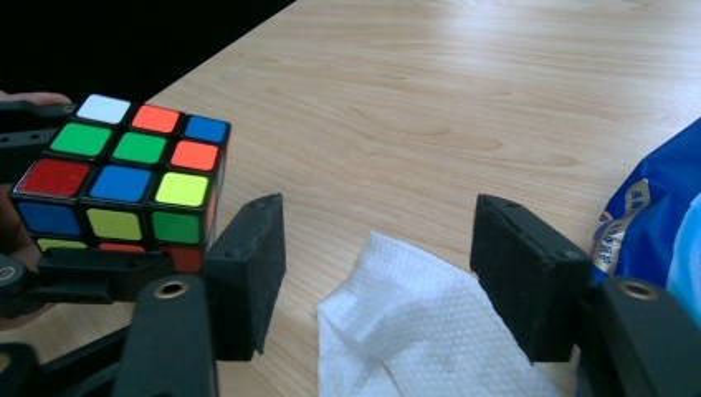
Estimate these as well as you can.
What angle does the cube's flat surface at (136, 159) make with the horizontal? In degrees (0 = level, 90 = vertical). 27 deg
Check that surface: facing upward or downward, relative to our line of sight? up
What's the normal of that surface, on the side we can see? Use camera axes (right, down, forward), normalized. x=0.25, y=-0.65, z=-0.72
